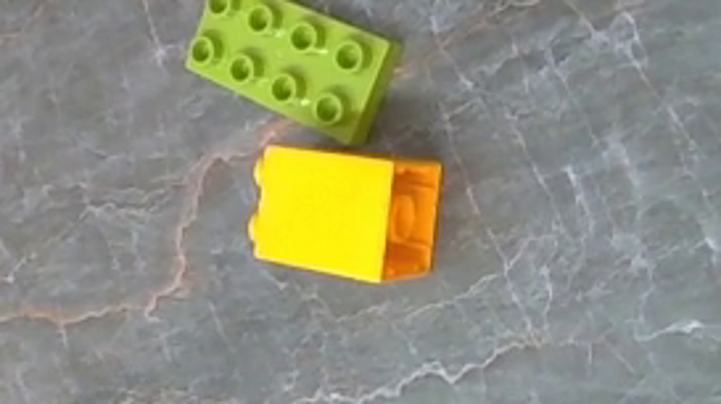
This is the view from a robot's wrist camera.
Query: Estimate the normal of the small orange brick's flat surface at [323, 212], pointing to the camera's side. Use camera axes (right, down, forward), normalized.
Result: x=-0.45, y=0.01, z=-0.89
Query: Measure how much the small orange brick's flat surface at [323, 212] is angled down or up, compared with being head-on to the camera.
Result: down by 1°
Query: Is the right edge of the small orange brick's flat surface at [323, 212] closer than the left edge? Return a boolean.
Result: true
